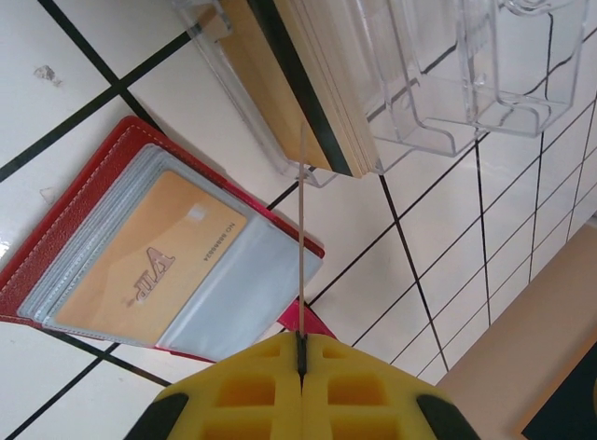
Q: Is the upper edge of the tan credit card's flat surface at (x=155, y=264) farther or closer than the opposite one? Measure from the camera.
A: Closer
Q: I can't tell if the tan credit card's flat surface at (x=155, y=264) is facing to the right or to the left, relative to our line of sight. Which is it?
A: Right
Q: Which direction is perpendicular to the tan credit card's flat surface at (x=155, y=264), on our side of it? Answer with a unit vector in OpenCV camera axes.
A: [0.55, 0.44, -0.71]
